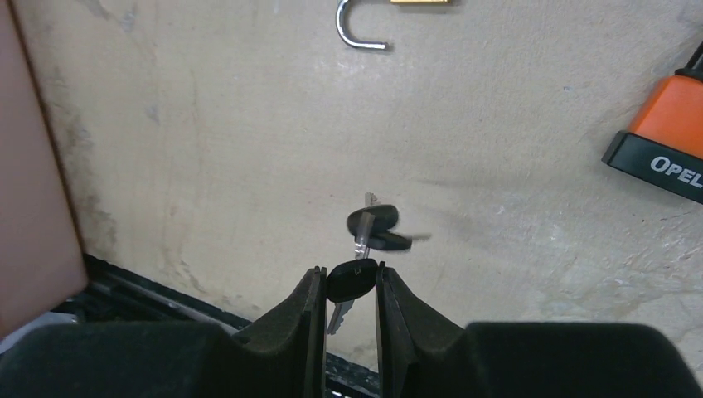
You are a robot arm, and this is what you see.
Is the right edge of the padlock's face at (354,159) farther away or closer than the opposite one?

closer

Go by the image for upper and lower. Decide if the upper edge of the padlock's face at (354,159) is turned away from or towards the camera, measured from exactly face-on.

towards

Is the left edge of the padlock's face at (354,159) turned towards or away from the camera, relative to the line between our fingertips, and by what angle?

away by 25 degrees

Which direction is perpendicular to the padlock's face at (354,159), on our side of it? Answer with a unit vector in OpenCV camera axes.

[-0.43, 0.31, -0.85]

